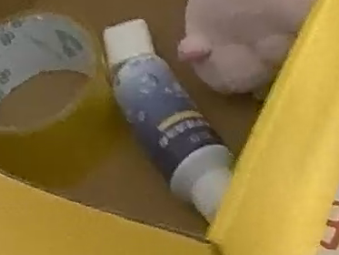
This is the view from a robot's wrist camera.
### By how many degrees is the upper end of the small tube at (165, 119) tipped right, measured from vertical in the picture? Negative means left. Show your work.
Ends: upper (113, 23); lower (223, 212)
Result: -30

